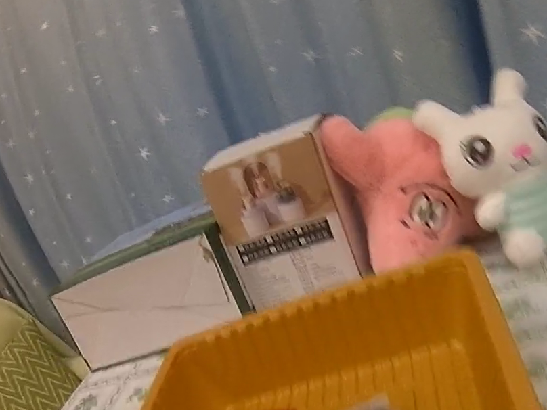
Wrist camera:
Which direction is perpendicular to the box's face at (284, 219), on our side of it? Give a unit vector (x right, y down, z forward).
[-0.28, 0.30, -0.91]
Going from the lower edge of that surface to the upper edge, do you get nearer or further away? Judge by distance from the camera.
nearer
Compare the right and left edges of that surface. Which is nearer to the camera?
right
